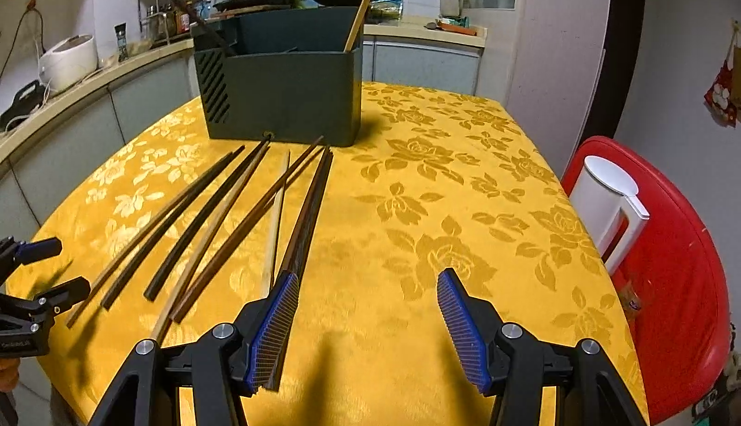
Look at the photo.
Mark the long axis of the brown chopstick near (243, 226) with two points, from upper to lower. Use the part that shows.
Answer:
(322, 136) and (174, 322)
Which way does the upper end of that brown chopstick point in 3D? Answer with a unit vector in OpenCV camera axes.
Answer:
(0.26, -0.63, 0.74)
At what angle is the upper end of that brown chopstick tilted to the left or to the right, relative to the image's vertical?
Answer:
right by 38°
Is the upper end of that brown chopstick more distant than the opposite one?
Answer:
yes
